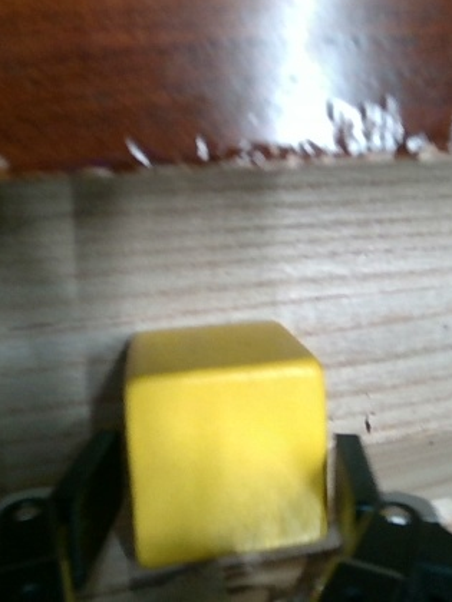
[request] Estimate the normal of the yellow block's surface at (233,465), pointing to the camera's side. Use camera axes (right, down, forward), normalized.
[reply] x=0.04, y=0.11, z=-0.99
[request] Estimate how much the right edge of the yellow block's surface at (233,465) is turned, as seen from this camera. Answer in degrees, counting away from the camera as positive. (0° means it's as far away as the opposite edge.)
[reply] 4
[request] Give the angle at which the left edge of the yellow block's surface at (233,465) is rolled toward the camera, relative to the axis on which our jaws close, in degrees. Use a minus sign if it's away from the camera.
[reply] 6
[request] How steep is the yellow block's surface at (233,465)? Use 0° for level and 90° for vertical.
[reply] 6 degrees
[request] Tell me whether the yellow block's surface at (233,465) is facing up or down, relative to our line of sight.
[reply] down
